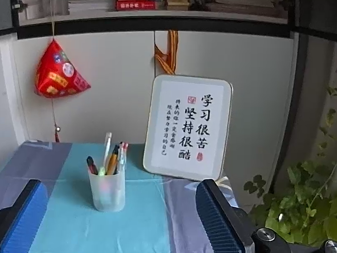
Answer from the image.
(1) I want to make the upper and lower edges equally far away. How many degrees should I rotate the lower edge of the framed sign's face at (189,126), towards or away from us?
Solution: Turn it away from us by 1°.
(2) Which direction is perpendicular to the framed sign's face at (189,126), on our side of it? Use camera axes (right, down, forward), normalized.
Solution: x=-0.21, y=-0.01, z=-0.98
